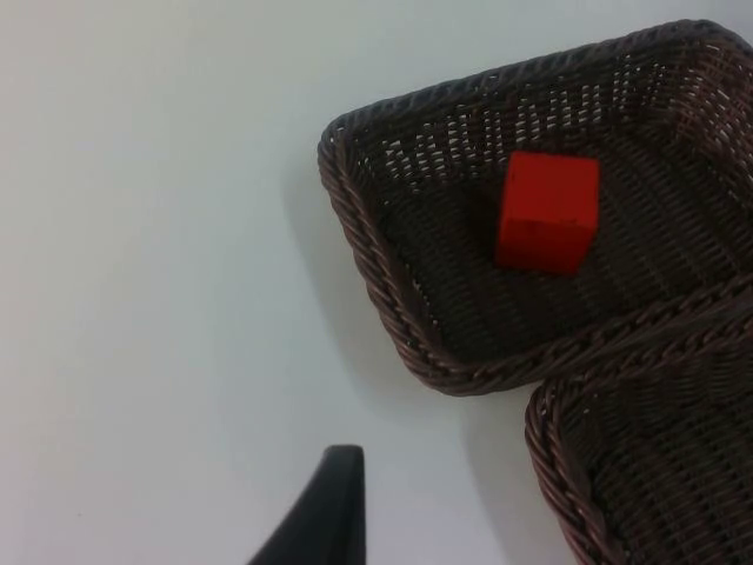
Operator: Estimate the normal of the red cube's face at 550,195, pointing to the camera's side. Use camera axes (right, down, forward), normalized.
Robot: (-0.01, -0.49, -0.87)
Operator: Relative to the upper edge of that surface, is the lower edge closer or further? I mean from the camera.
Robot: Closer.
